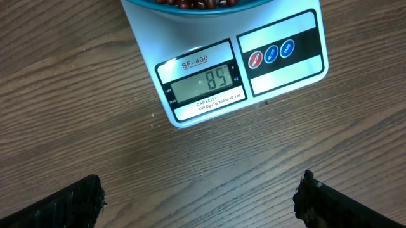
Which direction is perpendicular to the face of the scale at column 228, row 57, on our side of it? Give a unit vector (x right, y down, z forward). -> x=0.06, y=0.29, z=-0.95
